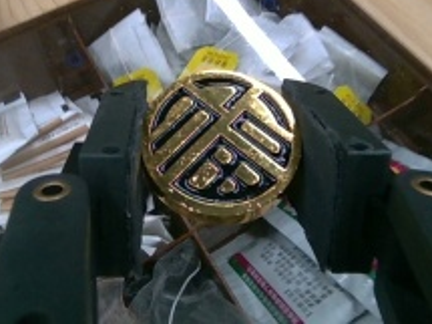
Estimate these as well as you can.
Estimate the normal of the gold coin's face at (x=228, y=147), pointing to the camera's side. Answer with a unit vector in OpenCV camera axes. x=0.00, y=-0.38, z=-0.93
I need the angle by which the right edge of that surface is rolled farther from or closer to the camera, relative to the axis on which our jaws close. closer by 5°
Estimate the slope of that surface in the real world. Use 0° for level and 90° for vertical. 3°
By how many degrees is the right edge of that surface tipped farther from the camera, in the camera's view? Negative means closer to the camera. 2
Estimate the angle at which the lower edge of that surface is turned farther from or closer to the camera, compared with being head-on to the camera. closer by 24°
